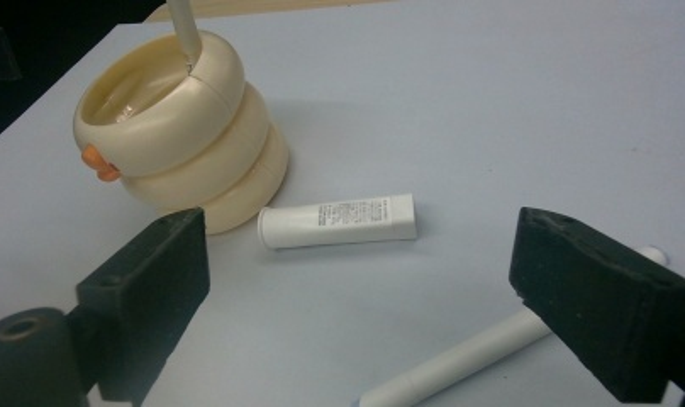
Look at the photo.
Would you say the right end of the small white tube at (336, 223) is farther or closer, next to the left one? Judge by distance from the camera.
Closer.
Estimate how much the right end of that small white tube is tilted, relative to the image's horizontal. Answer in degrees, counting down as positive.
-6
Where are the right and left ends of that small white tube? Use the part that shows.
(415, 214) and (258, 232)
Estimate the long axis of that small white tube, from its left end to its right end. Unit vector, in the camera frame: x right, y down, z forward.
(0.97, -0.12, -0.19)
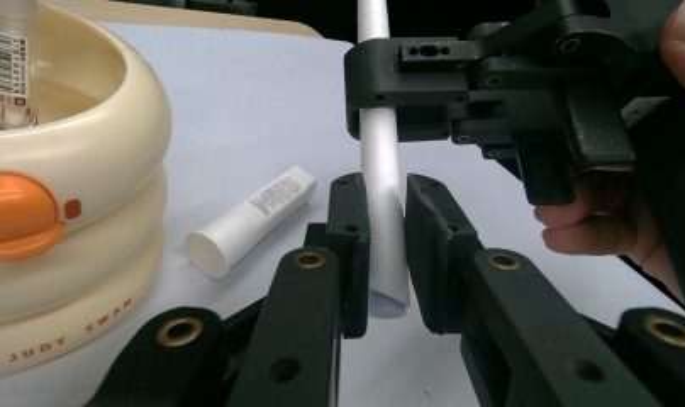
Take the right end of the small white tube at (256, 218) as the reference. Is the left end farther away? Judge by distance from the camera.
No.
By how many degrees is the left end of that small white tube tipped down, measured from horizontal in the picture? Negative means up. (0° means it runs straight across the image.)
38
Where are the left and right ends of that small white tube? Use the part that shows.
(195, 265) and (312, 175)
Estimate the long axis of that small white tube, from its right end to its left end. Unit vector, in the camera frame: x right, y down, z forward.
(-0.44, 0.45, -0.78)
